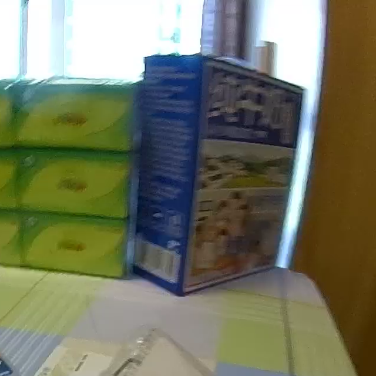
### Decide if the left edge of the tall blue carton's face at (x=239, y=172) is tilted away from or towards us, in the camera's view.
Towards us.

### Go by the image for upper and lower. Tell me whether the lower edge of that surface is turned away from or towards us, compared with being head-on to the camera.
Away from us.

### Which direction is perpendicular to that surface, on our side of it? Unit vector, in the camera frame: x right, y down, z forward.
(0.74, 0.21, -0.64)

